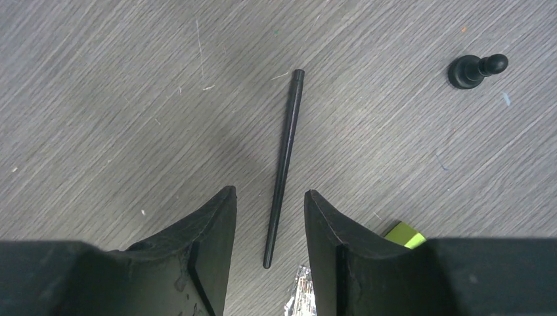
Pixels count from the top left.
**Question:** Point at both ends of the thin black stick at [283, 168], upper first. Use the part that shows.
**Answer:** [299, 69] and [266, 268]

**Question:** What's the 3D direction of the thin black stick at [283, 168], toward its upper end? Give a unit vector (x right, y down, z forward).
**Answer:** (0.16, -0.98, -0.10)

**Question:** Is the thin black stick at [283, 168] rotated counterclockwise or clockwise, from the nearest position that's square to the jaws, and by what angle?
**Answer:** clockwise by 13 degrees

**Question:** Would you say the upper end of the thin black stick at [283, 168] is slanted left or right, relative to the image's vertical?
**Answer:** right

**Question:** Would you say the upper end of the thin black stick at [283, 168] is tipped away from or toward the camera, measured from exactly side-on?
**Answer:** toward the camera

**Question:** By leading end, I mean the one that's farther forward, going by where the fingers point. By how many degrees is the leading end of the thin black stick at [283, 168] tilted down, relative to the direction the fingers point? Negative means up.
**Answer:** -46

